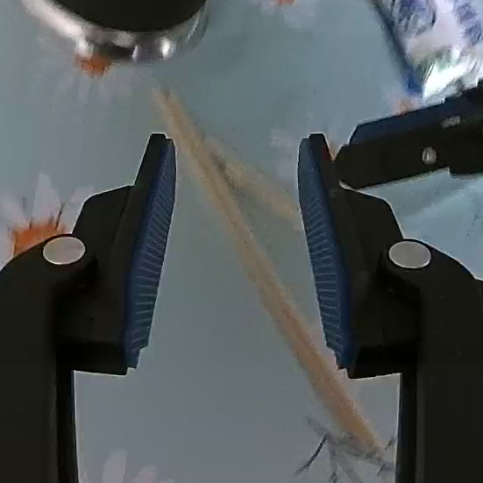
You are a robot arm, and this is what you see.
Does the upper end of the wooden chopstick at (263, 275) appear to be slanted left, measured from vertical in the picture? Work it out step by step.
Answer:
Ends: upper (163, 85); lower (372, 456)
Result: yes
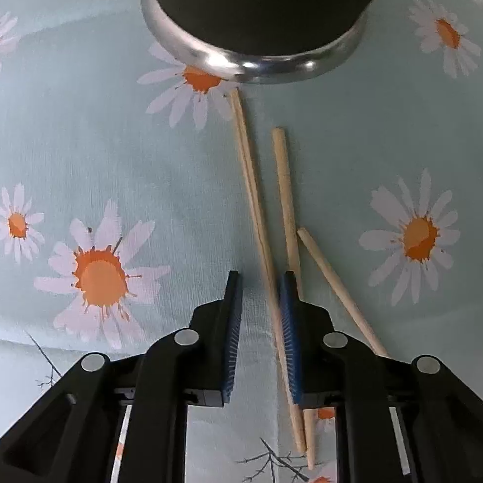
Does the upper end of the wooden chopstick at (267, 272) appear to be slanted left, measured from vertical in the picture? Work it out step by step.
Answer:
Ends: upper (233, 89); lower (302, 452)
Result: yes
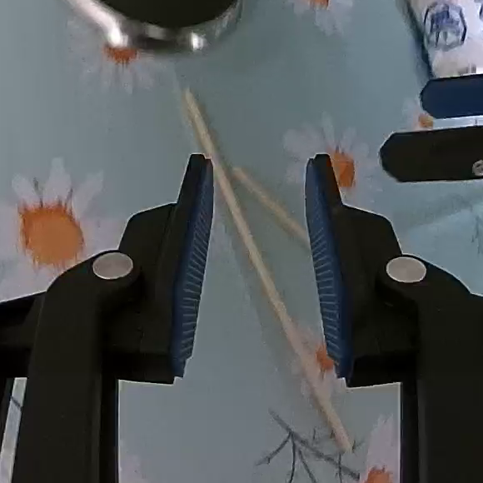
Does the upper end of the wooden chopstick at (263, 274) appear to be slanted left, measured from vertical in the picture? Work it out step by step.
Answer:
Ends: upper (185, 88); lower (350, 452)
Result: yes
